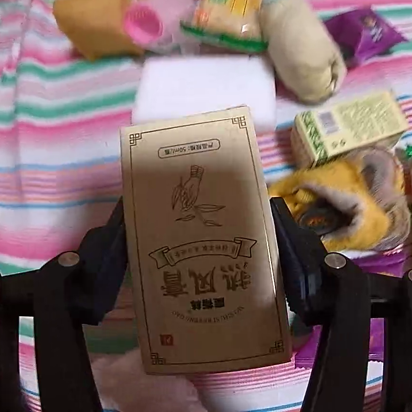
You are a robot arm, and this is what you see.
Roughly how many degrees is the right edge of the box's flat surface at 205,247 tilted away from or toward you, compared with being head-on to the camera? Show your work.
Normal (right, down, forward): [-0.11, -0.19, -0.98]
Result: 6° toward me
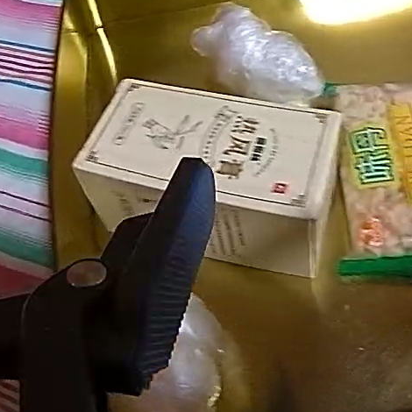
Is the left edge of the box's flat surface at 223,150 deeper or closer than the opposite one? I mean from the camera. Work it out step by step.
Normal (right, down, forward): [-0.16, -0.52, -0.84]
Result: deeper
